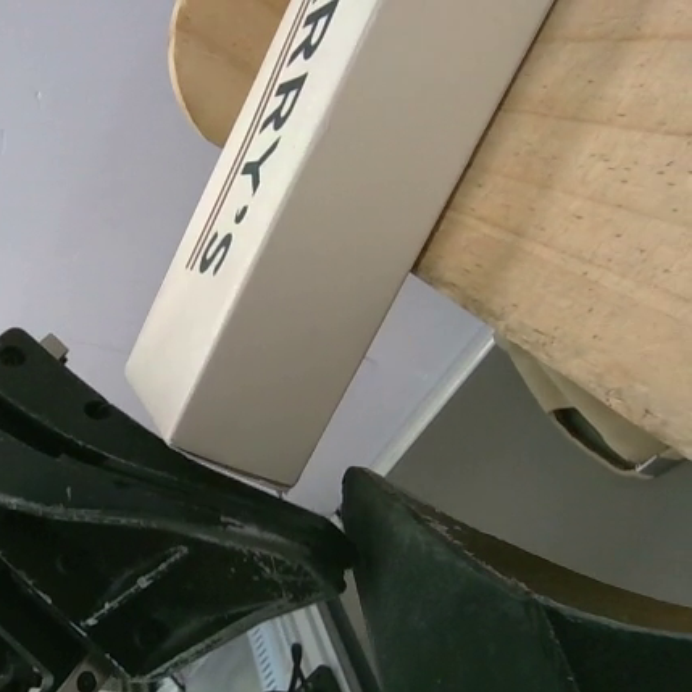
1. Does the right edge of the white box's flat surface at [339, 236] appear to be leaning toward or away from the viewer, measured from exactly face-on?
away
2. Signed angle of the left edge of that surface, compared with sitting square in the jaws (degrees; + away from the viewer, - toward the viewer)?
-8
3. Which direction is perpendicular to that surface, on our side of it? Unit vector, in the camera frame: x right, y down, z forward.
x=0.39, y=0.23, z=-0.89
